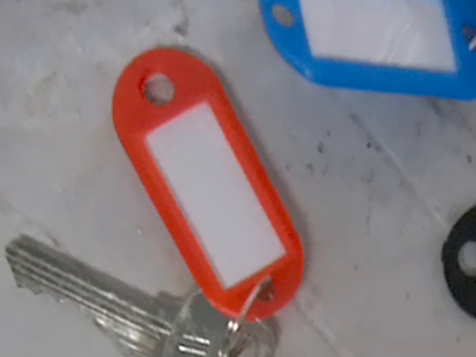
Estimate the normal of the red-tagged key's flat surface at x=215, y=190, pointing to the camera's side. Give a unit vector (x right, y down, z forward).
(-0.08, -0.34, -0.94)
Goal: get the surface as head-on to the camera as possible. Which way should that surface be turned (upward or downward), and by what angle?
Turn it down by 19 deg.
